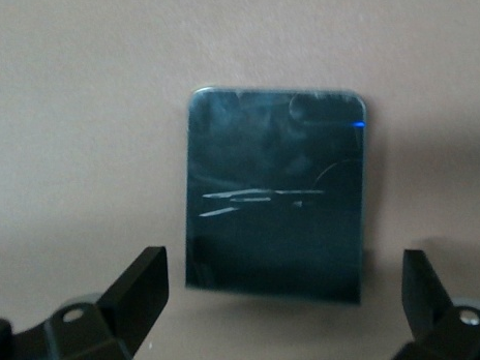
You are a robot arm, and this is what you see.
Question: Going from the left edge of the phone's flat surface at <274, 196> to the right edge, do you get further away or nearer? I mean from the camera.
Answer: nearer

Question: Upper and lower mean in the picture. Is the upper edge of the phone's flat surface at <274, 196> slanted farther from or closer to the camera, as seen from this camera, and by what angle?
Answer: 11° closer to the camera

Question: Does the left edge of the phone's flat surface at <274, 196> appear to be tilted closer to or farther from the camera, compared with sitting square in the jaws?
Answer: farther from the camera

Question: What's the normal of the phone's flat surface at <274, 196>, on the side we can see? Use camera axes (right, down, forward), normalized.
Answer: x=-0.31, y=0.15, z=-0.94

